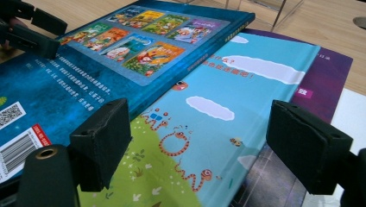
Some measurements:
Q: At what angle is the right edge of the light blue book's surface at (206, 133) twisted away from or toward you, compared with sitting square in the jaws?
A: 8° toward
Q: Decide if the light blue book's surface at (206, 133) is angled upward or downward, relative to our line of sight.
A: up
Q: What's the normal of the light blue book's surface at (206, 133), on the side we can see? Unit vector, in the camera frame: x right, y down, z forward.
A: [-0.14, -0.68, -0.72]
